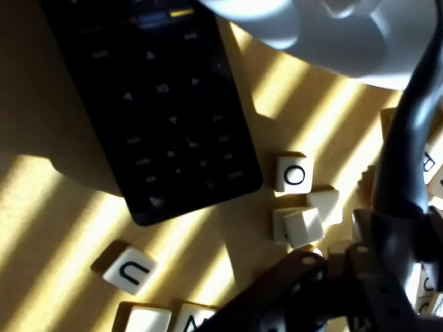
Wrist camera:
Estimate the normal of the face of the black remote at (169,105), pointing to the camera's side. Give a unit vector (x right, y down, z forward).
[0.09, 0.16, -0.98]
